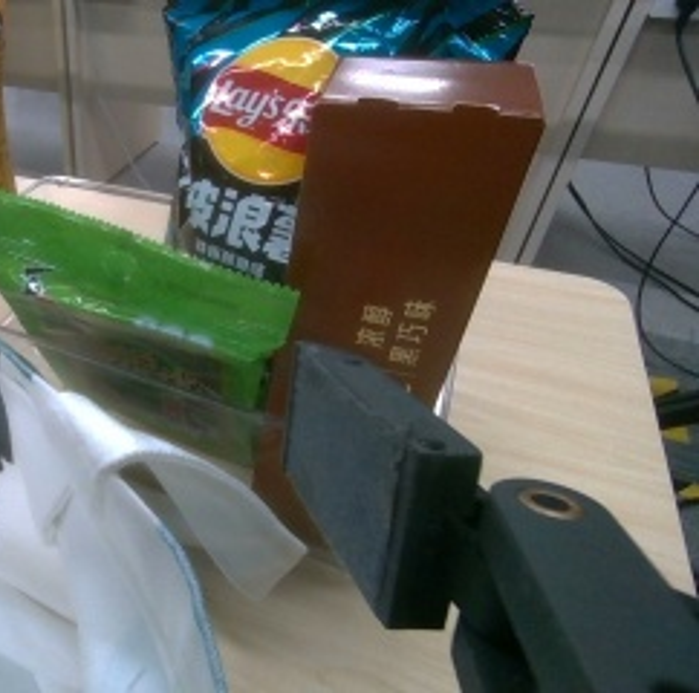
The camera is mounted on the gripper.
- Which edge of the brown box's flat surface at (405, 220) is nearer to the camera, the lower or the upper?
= upper
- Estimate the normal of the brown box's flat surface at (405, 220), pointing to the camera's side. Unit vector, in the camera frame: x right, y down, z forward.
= [-0.05, 0.60, -0.80]
